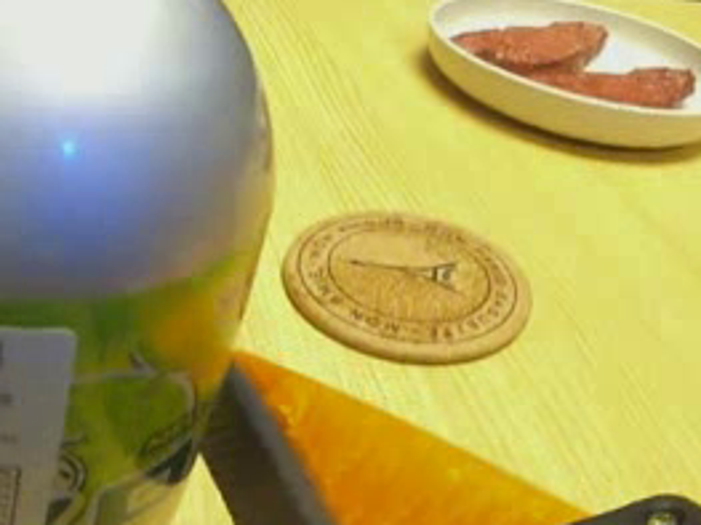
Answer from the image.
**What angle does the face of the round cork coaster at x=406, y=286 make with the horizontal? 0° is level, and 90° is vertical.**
1°

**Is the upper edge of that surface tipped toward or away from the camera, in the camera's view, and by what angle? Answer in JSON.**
{"direction": "away", "degrees": 50}

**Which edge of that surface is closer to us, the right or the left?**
Left

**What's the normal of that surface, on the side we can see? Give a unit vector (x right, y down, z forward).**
[0.22, -0.76, -0.61]

